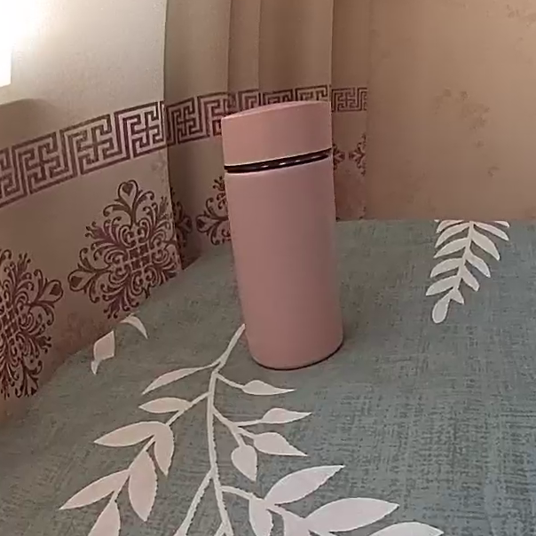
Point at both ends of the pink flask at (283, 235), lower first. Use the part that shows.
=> (297, 367) and (278, 103)
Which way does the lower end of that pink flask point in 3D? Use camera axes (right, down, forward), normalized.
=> x=0.14, y=0.94, z=0.31
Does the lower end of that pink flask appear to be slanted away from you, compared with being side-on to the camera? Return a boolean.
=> True
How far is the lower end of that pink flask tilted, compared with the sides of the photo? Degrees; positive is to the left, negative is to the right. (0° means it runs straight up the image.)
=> -4
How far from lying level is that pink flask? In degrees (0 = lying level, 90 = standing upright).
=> 89°.
